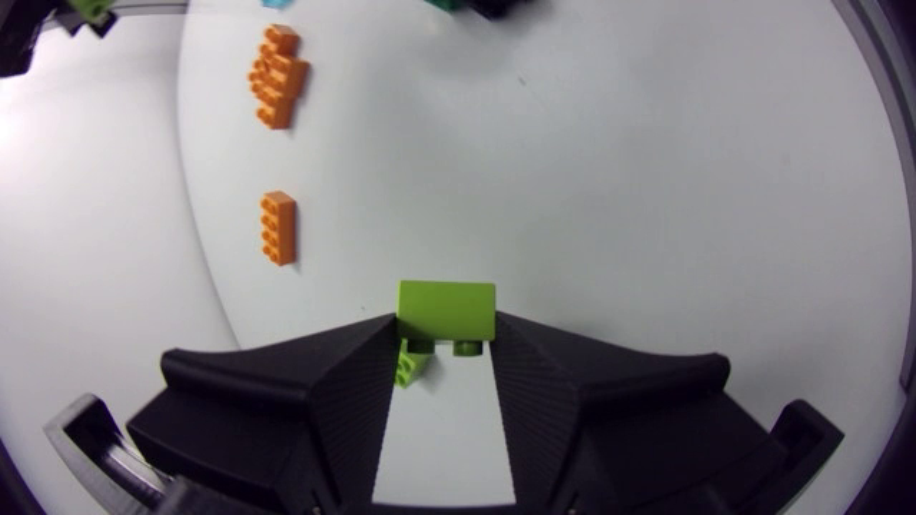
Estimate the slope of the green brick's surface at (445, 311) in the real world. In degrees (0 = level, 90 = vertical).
45°.
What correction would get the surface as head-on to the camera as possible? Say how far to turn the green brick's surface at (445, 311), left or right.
0°.
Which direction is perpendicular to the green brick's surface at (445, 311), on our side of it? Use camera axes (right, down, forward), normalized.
x=0.03, y=-0.20, z=-0.98
